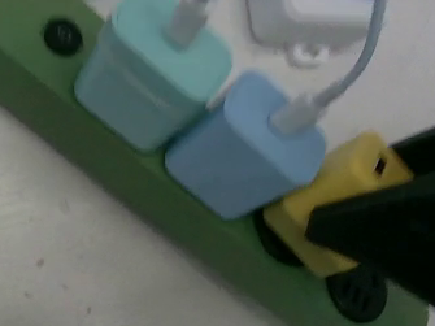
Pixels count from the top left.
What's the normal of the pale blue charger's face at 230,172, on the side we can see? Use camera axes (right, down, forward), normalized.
x=-0.35, y=0.66, z=-0.66
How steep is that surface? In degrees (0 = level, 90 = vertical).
80 degrees
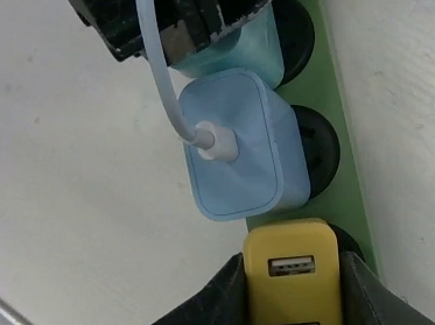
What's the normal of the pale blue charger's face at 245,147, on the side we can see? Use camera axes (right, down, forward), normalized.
x=-0.37, y=-0.02, z=-0.93
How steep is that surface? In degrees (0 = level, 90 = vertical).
4 degrees
